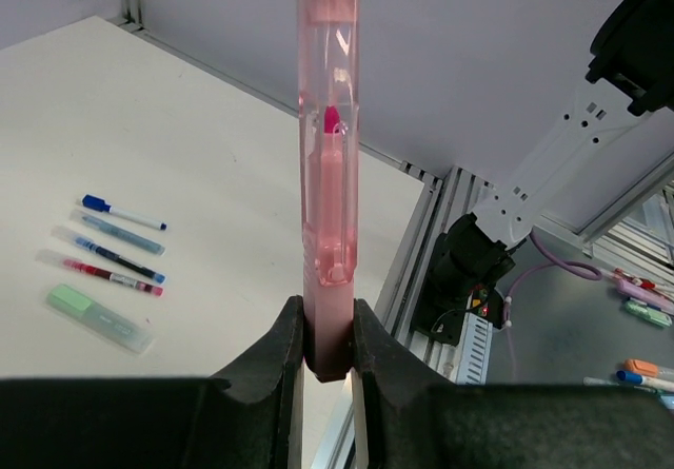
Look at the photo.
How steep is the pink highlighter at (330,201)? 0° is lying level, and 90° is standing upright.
54°.
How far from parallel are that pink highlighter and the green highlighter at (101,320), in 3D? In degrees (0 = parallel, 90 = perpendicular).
61°.
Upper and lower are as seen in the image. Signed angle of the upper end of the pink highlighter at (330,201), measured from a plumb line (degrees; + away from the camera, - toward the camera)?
28
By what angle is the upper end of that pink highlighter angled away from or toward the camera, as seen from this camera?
15° toward the camera.
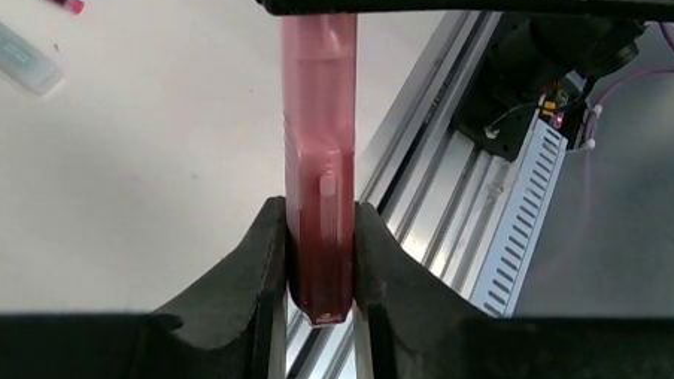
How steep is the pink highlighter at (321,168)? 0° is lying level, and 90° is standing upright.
47°.
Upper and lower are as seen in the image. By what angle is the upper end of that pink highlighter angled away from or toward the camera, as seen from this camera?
32° toward the camera.
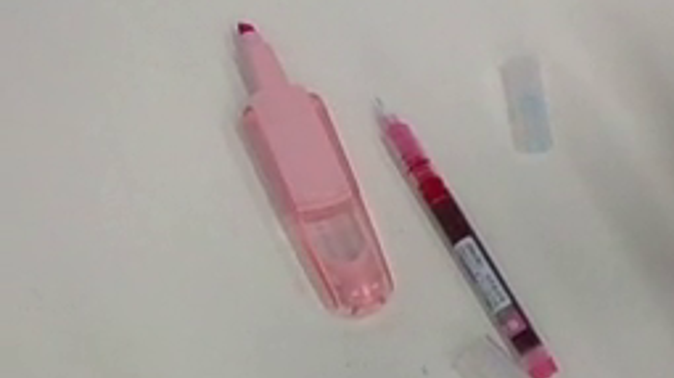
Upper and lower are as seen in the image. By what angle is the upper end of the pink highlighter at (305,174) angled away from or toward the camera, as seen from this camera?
25° away from the camera.
